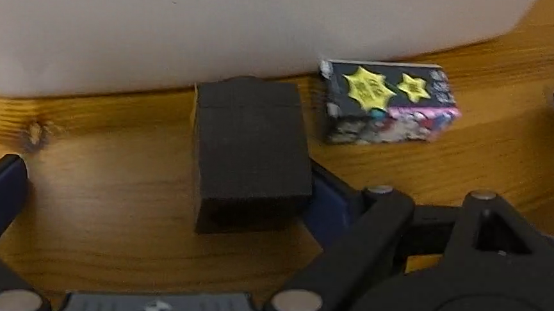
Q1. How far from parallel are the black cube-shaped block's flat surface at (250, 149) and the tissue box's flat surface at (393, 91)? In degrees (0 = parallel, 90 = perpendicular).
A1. 2 degrees.

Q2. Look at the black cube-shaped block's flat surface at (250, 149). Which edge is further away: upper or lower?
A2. The upper edge.

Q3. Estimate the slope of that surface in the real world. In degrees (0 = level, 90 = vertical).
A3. 3 degrees.

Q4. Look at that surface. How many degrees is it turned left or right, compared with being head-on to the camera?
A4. Right by 8 degrees.

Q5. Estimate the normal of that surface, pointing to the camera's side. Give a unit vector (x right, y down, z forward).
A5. x=0.17, y=-0.46, z=-0.87

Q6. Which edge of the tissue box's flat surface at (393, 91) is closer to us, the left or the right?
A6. The left edge.

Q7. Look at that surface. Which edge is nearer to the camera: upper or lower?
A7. The lower edge.

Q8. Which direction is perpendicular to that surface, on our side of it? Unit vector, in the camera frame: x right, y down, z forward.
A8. x=0.20, y=-0.44, z=-0.88

